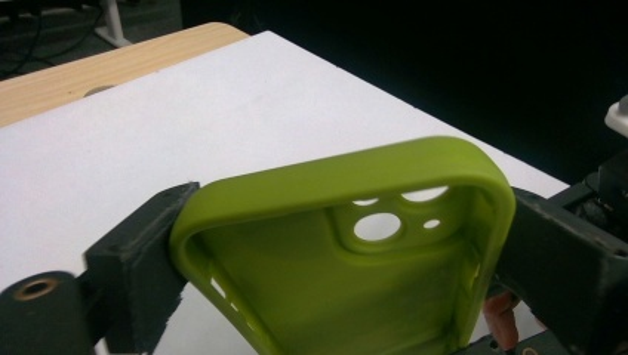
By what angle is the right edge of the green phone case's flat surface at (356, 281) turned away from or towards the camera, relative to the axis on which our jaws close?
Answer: Away by 5 deg
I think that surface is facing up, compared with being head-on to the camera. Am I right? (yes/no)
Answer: No
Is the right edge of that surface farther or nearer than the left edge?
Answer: Farther
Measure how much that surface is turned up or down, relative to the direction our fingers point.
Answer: Down by 17 deg
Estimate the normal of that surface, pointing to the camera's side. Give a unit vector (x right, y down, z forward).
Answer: x=0.08, y=0.56, z=-0.83
